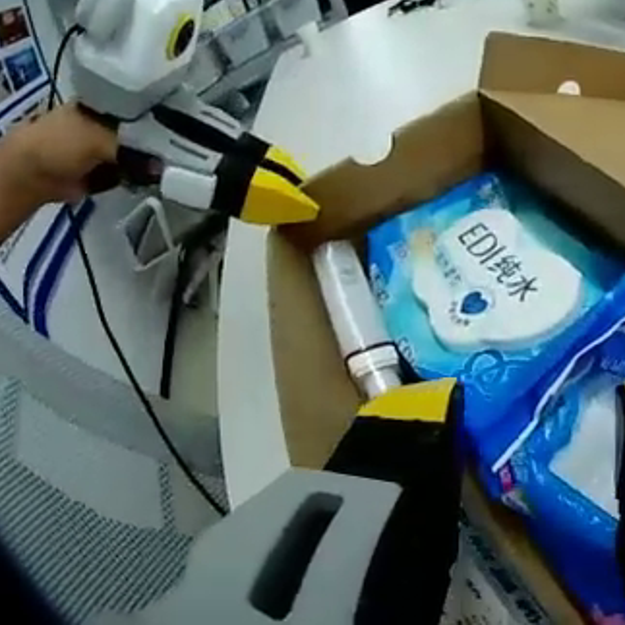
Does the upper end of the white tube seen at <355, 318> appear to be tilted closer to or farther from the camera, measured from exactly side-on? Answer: Farther.
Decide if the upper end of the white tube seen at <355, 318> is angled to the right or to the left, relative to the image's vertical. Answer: Left.
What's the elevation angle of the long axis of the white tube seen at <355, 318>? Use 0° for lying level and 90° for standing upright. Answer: 10 degrees.
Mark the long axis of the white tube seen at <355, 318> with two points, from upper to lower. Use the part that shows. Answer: <329, 242> and <386, 392>
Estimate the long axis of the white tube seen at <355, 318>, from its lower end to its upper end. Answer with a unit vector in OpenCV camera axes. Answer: x=-0.20, y=-0.77, z=0.60
